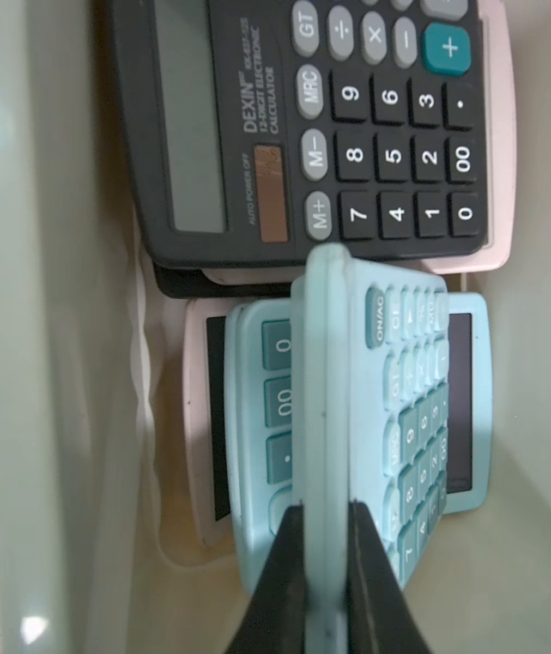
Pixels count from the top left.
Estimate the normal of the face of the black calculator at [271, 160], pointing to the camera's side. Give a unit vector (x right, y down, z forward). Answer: (0.26, 0.09, -0.96)
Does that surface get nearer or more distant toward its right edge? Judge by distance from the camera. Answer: More distant
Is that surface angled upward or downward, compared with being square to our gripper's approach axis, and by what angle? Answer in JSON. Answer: {"direction": "up", "degrees": 22}
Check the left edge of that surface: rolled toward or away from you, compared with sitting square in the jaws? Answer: Toward
